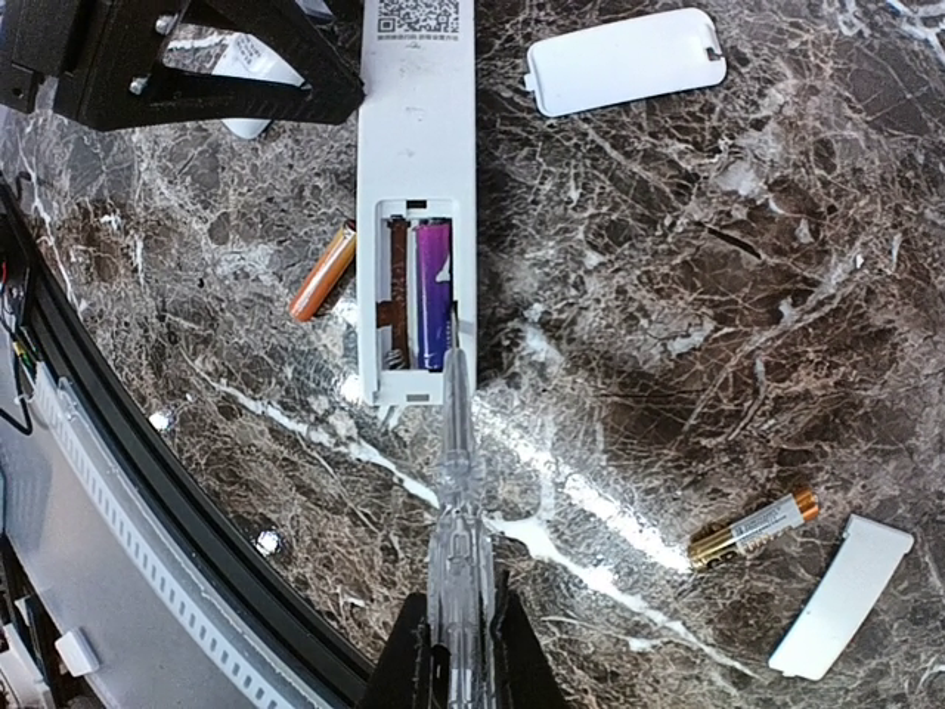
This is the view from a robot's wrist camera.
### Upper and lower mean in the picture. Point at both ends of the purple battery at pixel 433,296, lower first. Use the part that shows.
433,370 and 434,223

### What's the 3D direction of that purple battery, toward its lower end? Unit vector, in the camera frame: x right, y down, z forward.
(-0.02, 0.99, 0.13)

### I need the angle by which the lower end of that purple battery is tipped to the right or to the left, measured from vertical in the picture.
left by 1 degree

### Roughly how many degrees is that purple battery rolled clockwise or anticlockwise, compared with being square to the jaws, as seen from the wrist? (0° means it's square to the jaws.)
clockwise by 1 degree

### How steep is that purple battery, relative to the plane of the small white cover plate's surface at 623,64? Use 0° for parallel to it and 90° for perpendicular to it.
0 degrees

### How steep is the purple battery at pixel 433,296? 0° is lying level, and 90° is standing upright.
0 degrees

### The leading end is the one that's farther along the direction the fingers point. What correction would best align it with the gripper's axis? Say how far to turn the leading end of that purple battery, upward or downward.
turn it down by 72 degrees

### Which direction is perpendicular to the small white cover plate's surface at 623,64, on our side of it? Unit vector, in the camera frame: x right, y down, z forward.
(-0.41, 0.12, -0.90)

